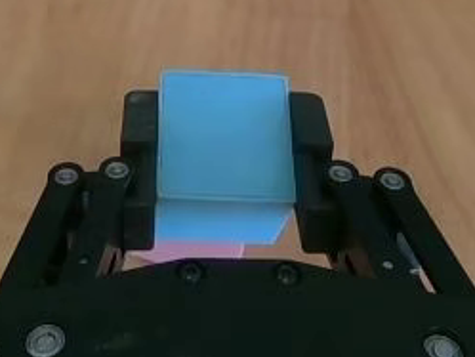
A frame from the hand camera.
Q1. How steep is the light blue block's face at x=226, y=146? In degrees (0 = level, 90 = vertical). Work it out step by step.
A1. Normal (right, down, forward): (0.13, -0.39, -0.91)
Up: (0.11, -0.44, -0.89)
Result: 3°

